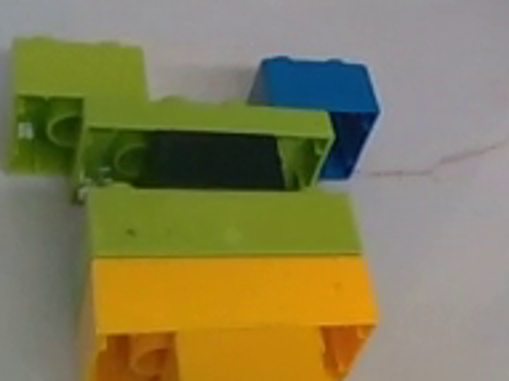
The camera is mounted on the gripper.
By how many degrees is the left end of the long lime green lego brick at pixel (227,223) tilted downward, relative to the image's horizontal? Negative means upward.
2

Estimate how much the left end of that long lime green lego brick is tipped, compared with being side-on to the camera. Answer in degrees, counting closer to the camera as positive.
14

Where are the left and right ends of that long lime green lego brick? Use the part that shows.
(85,227) and (361,219)

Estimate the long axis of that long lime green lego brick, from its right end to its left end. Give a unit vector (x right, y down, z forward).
(-0.96, 0.01, -0.27)

